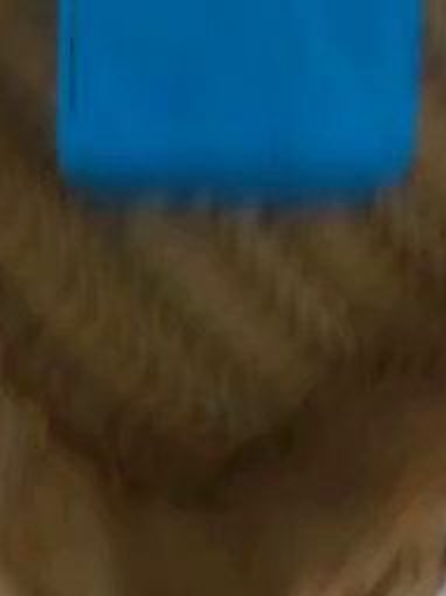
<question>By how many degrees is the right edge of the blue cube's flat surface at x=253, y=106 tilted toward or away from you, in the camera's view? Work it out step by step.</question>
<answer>Normal (right, down, forward): x=0.04, y=-0.05, z=-1.00
Result: 4° away from me</answer>
